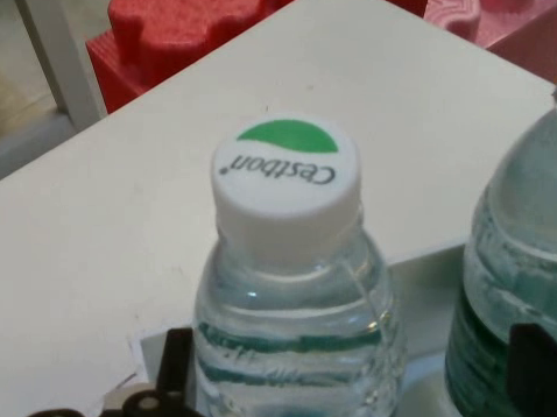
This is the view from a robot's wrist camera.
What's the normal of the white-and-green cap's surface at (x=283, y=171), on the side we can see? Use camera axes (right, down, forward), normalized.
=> x=-0.10, y=-0.63, z=-0.77
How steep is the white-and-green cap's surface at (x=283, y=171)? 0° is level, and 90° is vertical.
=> 2°
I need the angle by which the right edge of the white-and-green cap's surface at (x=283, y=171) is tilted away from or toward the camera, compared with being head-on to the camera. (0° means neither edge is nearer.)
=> 7° toward
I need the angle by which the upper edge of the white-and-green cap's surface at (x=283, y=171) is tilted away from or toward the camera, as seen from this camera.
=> 42° away
